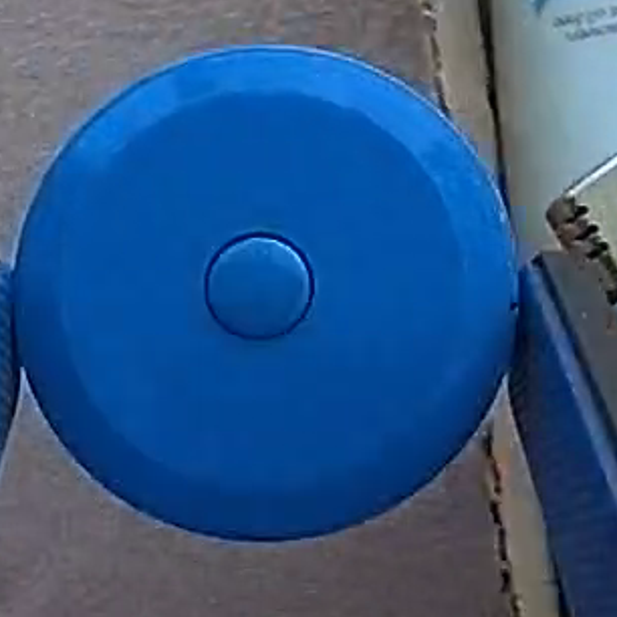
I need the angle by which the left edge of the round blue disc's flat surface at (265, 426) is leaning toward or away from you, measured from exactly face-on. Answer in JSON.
{"direction": "away", "degrees": 5}
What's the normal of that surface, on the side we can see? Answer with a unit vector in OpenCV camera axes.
x=-0.05, y=-0.06, z=-1.00
